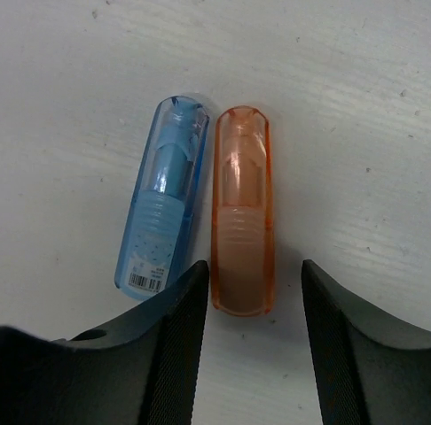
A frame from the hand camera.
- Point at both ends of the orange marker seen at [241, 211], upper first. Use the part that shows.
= [240, 106] and [242, 315]
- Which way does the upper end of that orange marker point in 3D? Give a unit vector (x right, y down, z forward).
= x=-0.02, y=-0.99, z=-0.11
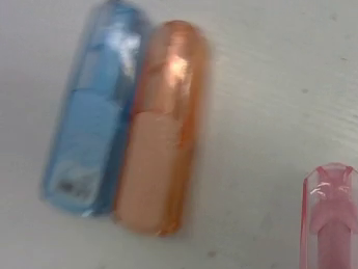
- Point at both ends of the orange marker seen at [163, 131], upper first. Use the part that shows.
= [179, 20] and [149, 233]
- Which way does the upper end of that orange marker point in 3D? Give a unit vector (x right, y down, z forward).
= x=0.18, y=-0.98, z=0.10
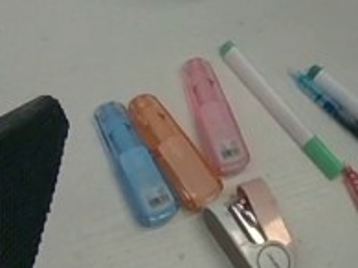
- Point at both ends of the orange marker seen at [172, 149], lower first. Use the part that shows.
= [209, 203] and [137, 96]
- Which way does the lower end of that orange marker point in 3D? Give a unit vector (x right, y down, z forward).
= x=0.54, y=0.78, z=-0.32
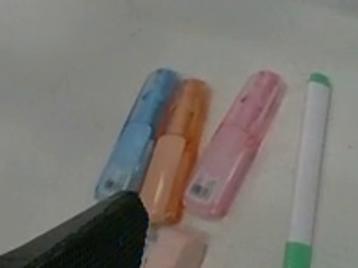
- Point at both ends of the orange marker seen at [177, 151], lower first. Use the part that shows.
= [154, 224] and [199, 79]
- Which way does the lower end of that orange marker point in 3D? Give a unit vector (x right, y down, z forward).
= x=-0.27, y=0.90, z=-0.35
